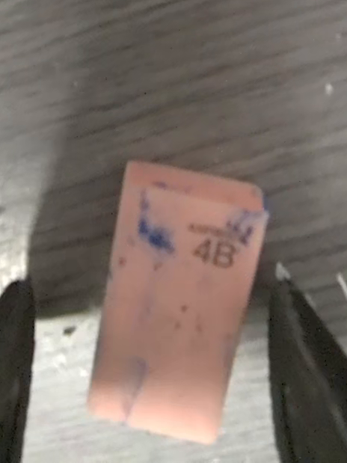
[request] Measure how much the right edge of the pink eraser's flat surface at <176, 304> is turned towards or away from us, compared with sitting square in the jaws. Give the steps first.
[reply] Normal (right, down, forward): [-0.05, 0.38, -0.92]
Line between the fingertips: [1.00, 0.01, 0.02]
Result: Towards by 4°.
